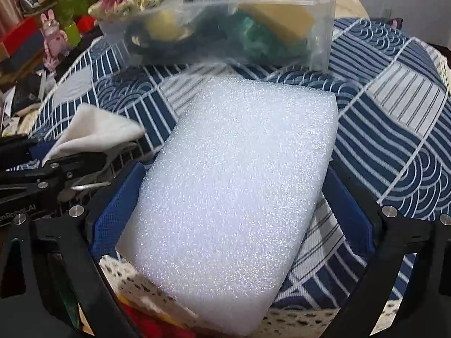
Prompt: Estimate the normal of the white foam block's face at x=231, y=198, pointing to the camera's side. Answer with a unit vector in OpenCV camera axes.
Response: [-0.17, -0.34, -0.93]

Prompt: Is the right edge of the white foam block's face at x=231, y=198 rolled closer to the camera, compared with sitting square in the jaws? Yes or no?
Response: Yes

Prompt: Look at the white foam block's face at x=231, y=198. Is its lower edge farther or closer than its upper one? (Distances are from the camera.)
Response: Closer

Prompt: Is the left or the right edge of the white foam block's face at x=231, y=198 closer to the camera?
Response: The right edge

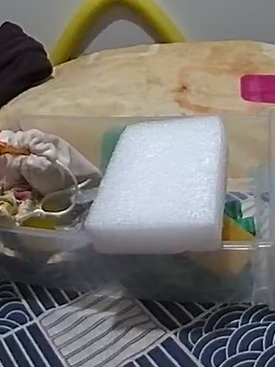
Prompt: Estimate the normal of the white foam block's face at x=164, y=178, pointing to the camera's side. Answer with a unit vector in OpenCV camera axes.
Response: [-0.24, -0.73, -0.64]

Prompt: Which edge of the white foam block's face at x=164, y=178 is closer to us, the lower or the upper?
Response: The lower edge

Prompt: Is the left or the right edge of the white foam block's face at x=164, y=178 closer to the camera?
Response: The right edge

